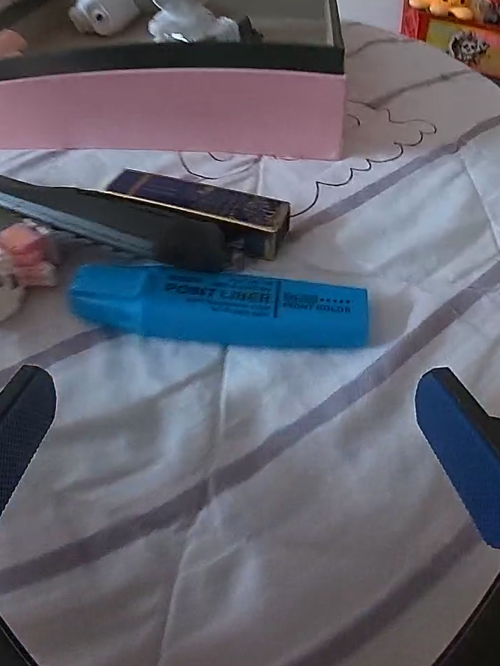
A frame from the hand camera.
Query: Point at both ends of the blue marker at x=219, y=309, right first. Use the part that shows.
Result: x=369, y=321 and x=69, y=293
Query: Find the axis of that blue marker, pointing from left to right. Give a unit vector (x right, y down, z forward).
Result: (0.99, 0.09, -0.07)
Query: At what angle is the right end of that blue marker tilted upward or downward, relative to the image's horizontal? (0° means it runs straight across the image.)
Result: 5° down
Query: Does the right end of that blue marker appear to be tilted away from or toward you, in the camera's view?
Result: toward
